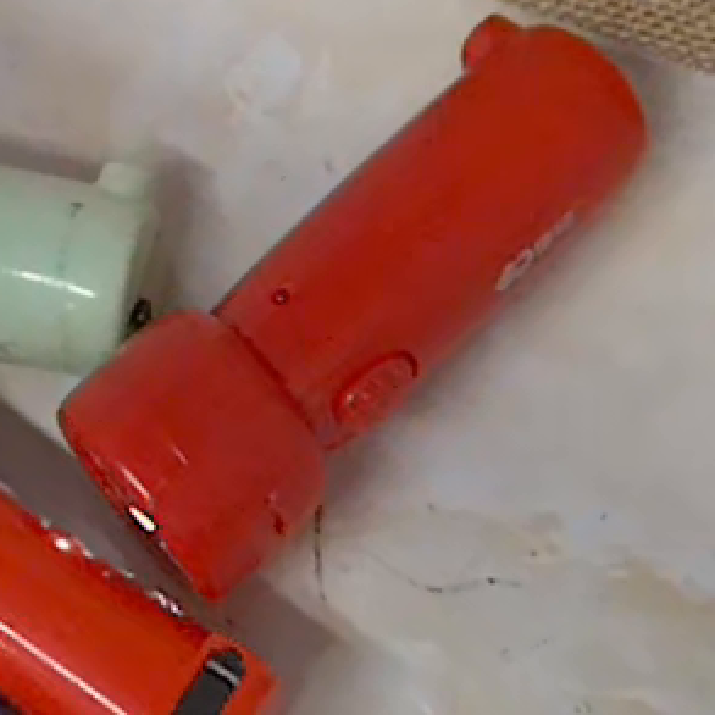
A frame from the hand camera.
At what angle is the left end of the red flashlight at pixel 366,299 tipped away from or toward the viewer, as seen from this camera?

Toward by 19°.

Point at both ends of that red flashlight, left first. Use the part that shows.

133,525 and 611,62

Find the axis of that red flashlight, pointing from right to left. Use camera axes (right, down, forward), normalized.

[-0.70, 0.65, -0.30]

